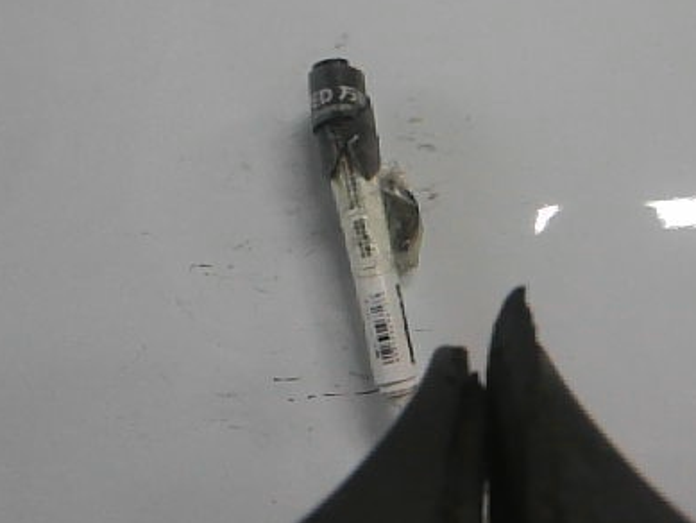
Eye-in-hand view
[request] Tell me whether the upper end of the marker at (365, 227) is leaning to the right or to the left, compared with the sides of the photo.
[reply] Left.
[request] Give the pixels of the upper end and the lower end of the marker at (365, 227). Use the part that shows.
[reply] (332, 58) and (398, 396)
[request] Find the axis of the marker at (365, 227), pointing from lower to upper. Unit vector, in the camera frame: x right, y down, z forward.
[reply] (-0.19, -0.98, -0.01)
